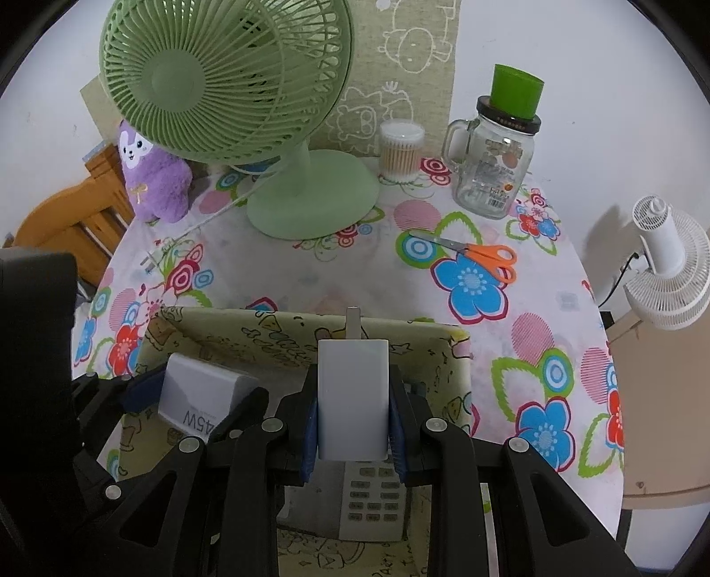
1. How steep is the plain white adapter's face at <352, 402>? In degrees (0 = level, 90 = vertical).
14°
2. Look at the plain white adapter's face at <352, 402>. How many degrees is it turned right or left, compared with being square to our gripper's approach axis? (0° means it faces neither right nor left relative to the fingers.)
left by 5°
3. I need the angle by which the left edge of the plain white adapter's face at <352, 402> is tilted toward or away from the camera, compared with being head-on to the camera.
away by 4°
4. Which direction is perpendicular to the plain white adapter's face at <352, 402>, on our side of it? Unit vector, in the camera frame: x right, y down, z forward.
[-0.06, -0.31, -0.95]
